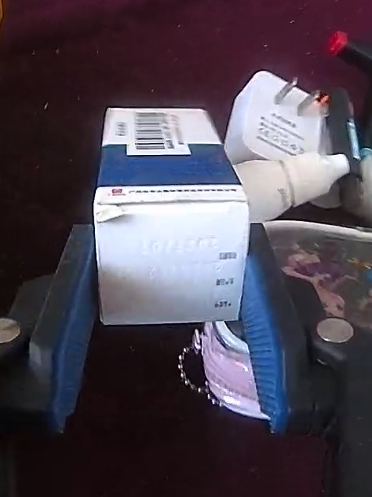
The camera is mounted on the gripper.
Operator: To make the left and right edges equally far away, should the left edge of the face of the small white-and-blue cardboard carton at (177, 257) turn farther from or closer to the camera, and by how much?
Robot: turn it 6° farther from the camera
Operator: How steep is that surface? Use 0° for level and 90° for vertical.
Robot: 50°
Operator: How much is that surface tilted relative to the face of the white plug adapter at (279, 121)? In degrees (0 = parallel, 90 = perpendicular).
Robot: 46°
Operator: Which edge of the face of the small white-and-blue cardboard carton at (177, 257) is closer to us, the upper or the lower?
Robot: the upper edge
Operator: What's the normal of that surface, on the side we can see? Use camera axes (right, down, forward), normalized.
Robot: x=0.11, y=0.46, z=-0.88
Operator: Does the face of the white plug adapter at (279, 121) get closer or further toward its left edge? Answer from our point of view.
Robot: closer
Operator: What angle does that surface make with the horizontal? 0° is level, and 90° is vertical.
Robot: 4°
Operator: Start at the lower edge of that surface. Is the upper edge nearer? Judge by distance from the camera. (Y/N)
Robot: N
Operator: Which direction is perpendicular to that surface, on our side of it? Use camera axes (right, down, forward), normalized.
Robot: x=0.36, y=-0.29, z=-0.89
